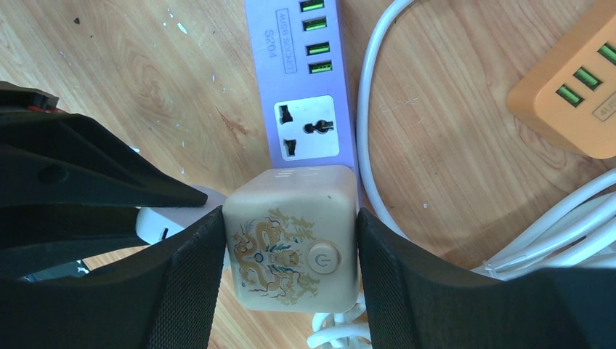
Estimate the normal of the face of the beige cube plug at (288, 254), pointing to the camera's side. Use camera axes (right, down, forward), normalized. [-0.17, 0.24, -0.95]
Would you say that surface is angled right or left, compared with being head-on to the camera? left
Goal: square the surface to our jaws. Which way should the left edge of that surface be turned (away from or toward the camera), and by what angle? turn it toward the camera by 10 degrees
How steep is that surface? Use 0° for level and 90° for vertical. 3 degrees
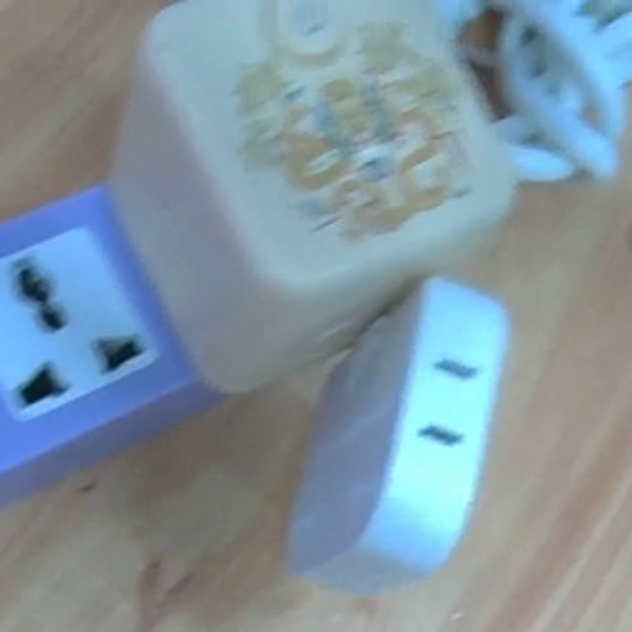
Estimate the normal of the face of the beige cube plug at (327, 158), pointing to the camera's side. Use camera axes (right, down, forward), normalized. [0.27, -0.37, -0.89]
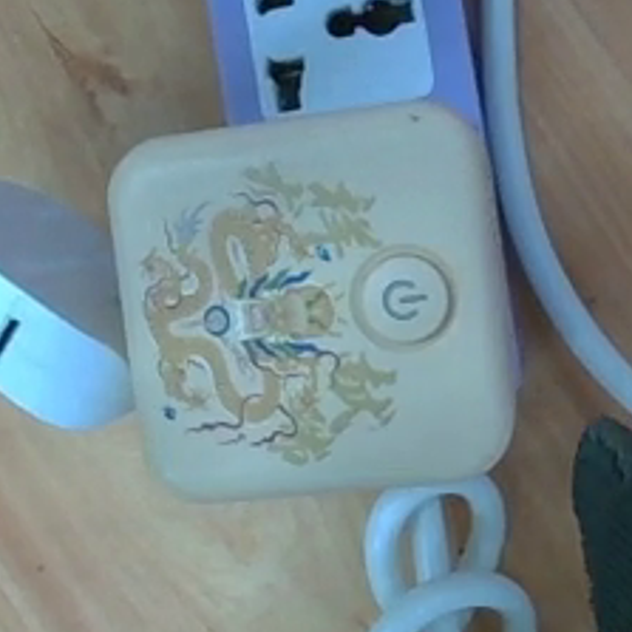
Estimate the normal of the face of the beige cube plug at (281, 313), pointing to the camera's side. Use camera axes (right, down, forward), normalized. [-0.14, 0.09, -0.99]
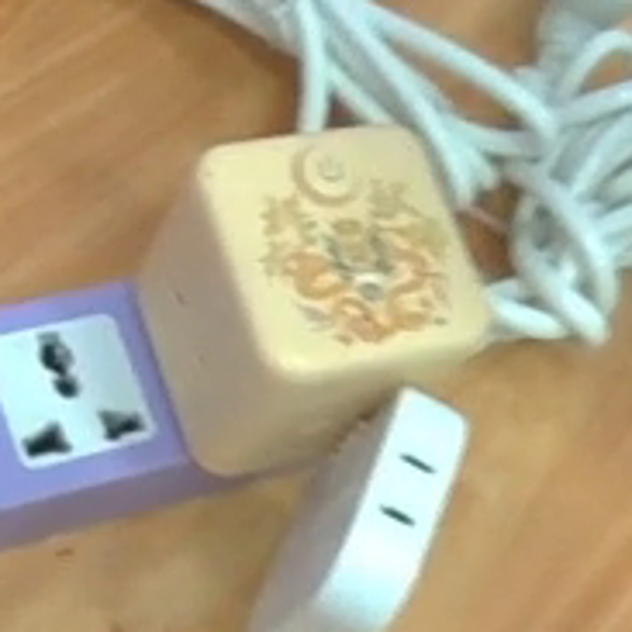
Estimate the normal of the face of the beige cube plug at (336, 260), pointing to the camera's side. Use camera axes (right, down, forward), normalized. [0.34, -0.46, -0.82]
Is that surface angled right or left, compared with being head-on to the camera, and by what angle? right by 23 degrees
